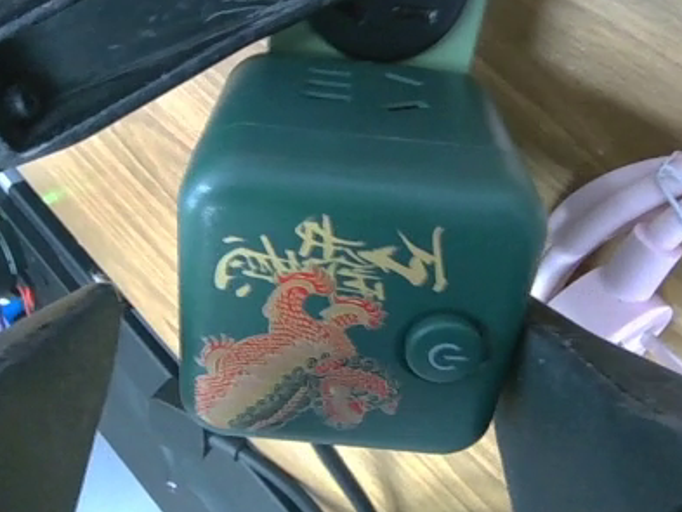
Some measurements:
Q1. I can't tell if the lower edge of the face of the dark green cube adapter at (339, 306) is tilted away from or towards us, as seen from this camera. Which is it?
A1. away

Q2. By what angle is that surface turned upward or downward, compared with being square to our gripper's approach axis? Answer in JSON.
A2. {"direction": "up", "degrees": 24}

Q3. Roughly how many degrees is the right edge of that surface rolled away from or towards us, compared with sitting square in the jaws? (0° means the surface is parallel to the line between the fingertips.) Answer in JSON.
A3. {"direction": "towards", "degrees": 3}

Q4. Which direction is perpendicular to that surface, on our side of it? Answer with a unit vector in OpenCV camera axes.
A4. x=-0.02, y=0.51, z=-0.86

